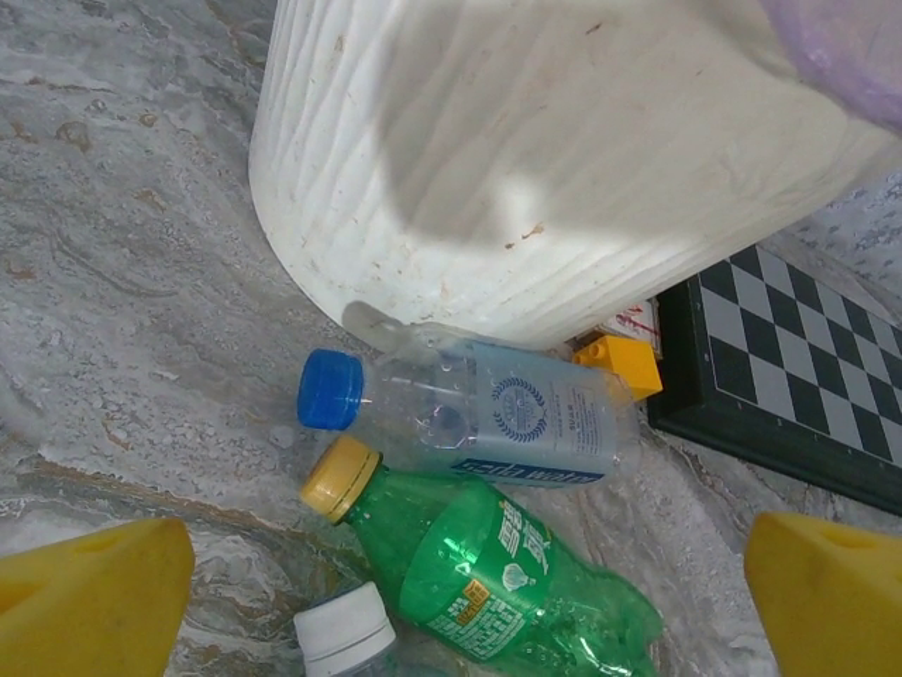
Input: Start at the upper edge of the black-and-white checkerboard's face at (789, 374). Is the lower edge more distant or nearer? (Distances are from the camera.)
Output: Nearer.
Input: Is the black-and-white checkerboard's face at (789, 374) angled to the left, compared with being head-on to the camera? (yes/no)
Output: No.
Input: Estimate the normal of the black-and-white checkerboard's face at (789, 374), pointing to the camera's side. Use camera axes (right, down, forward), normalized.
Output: [0.48, -0.41, -0.78]
